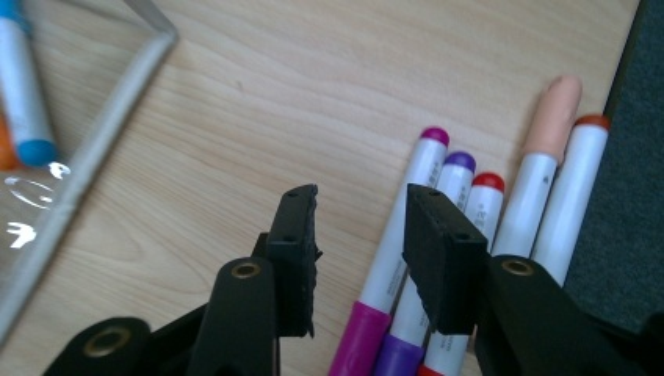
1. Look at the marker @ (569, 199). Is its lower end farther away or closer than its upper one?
closer
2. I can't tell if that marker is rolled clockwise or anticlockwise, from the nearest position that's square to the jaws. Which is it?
clockwise
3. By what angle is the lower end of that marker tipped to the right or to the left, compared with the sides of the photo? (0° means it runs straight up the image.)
left by 19°
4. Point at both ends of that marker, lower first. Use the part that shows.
(541, 279) and (599, 115)
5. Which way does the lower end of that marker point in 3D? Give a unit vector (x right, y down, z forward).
(-0.44, 0.88, -0.19)
